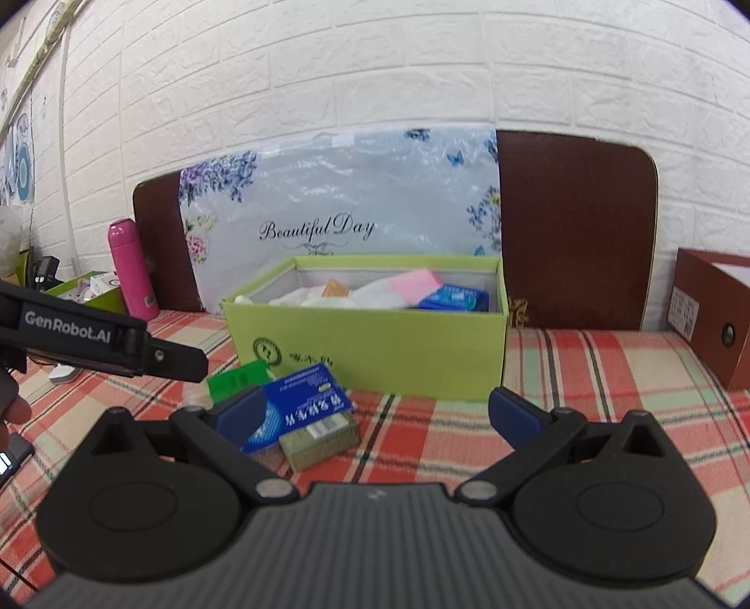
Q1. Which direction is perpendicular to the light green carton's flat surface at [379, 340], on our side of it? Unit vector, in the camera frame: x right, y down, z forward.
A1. (-0.29, 0.43, -0.85)

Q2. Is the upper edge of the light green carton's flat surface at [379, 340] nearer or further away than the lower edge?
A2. Nearer

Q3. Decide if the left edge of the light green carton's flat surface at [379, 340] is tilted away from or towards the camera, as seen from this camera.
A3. Away from the camera

